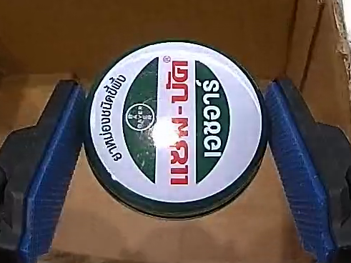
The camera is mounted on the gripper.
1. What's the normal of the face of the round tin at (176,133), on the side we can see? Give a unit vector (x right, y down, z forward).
[0.00, -0.26, -0.96]
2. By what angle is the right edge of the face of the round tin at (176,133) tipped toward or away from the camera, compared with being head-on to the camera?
0°
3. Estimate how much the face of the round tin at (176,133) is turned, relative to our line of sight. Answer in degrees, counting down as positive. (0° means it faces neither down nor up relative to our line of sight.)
-15
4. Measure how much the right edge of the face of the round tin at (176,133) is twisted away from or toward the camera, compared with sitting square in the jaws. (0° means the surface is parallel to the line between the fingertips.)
0°
